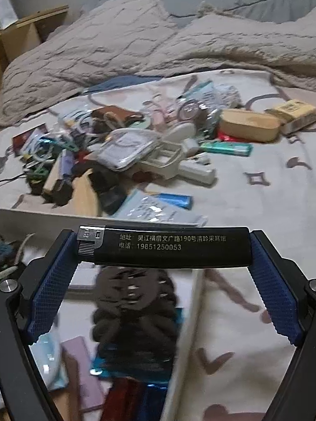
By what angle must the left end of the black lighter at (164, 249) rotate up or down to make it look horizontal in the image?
Turn it 1° down.
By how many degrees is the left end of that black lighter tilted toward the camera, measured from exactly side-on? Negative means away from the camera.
0
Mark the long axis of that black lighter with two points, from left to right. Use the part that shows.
(76, 244) and (251, 248)
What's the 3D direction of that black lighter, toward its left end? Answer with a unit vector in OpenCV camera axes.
(-1.00, -0.03, 0.02)
